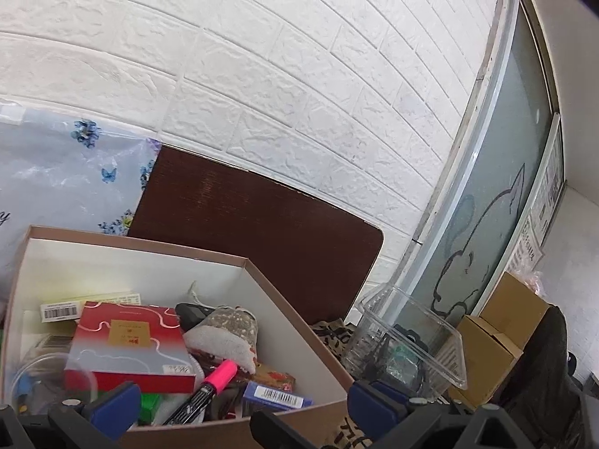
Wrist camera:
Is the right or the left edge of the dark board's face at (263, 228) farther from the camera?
Right
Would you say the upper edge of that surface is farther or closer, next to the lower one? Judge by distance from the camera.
Closer
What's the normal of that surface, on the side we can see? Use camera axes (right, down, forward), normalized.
[0.58, 0.33, -0.74]
